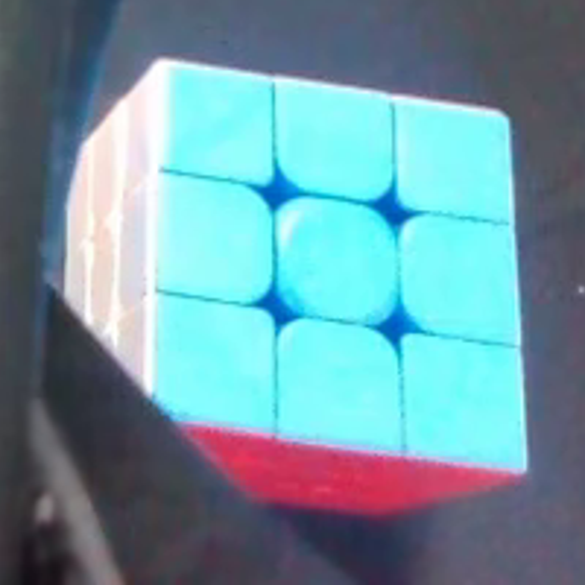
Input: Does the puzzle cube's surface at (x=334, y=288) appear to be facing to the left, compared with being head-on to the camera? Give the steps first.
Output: Normal (right, down, forward): x=0.36, y=-0.20, z=-0.91
Result: No.
